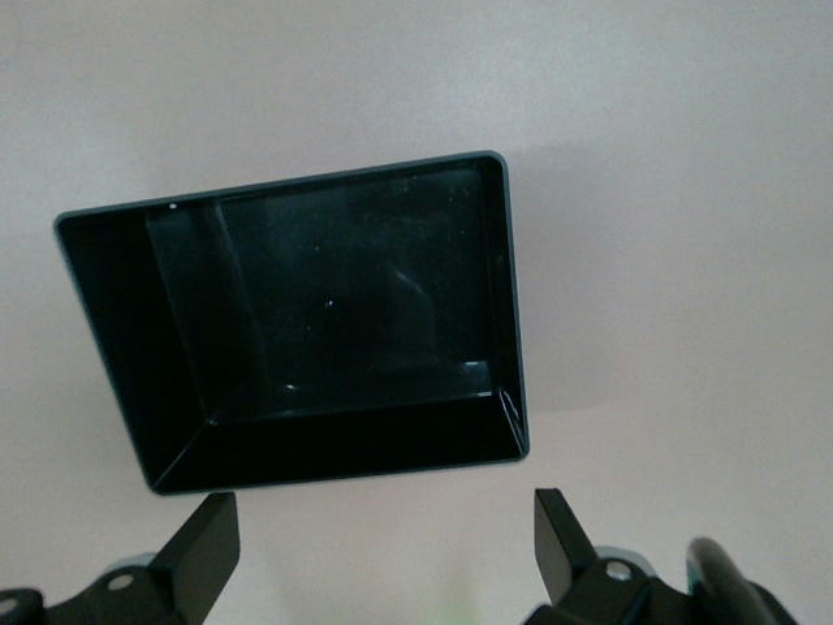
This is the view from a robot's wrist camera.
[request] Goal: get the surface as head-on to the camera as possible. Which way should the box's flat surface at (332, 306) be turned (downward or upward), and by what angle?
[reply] Turn it upward by 18°
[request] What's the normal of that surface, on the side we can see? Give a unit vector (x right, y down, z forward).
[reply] (-0.04, 0.32, -0.95)
